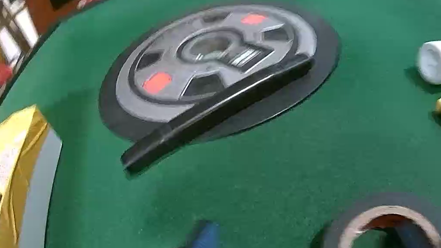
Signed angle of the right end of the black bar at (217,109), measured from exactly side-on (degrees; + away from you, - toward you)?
12
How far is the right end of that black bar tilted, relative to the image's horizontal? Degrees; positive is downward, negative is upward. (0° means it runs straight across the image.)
-30
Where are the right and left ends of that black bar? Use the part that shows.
(315,57) and (124,169)
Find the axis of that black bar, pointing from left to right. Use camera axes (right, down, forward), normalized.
x=0.85, y=-0.50, z=0.15
